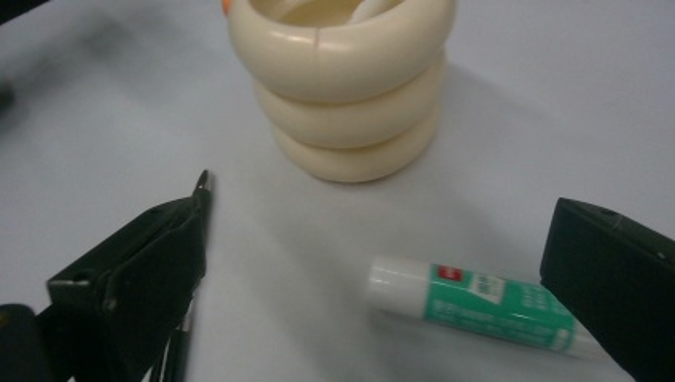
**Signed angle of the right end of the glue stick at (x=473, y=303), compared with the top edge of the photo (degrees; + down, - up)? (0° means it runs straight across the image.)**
14

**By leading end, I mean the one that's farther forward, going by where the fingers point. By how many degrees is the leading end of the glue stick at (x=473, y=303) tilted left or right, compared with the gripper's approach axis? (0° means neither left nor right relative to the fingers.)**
Left by 71 degrees

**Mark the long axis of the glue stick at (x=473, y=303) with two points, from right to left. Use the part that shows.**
(x=607, y=337) and (x=369, y=277)

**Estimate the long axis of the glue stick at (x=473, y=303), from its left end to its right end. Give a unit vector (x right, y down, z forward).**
x=0.94, y=0.18, z=-0.28

